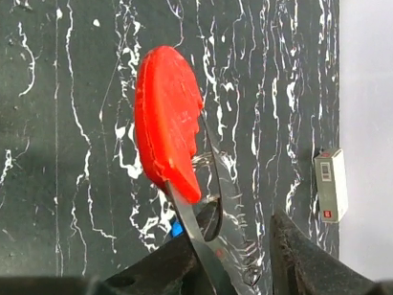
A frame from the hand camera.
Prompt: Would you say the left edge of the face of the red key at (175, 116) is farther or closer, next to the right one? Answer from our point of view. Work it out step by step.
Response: Normal (right, down, forward): [0.87, -0.36, -0.33]
Result: closer

